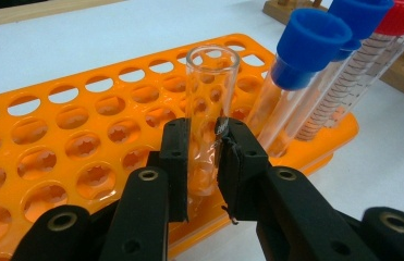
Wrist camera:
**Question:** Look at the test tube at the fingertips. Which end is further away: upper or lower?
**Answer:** Lower

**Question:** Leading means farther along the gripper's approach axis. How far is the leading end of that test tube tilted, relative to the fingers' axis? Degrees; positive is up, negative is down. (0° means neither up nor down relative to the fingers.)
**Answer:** -66

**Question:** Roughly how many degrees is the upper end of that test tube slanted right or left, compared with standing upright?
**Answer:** Left by 4°

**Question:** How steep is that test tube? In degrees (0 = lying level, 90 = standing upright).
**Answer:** 80°

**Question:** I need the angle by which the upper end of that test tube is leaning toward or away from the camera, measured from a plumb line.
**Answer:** Away by 9°

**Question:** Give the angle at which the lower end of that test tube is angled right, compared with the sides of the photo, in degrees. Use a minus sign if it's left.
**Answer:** -8

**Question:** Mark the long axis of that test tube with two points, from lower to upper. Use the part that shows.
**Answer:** (197, 195) and (218, 45)

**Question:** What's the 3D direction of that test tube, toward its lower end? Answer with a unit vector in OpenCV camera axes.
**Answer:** [-0.09, 0.75, 0.65]

